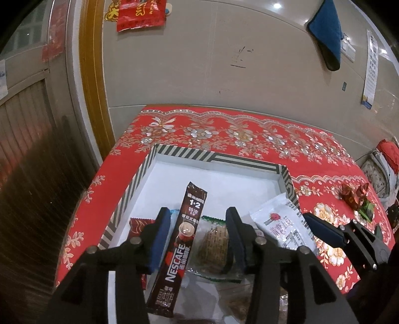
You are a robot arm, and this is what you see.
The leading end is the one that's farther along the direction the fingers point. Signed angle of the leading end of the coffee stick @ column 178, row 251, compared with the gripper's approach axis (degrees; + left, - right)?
-16

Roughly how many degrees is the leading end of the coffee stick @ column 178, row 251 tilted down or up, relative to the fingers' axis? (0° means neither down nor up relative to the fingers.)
33° up

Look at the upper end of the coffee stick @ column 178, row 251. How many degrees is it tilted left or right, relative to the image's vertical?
17° right

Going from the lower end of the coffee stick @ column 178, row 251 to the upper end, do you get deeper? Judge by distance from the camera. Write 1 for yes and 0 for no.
1

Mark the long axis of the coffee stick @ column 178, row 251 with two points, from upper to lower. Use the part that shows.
column 198, row 184 and column 157, row 315

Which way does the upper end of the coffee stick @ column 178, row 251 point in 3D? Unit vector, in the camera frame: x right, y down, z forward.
[0.23, -0.68, 0.70]

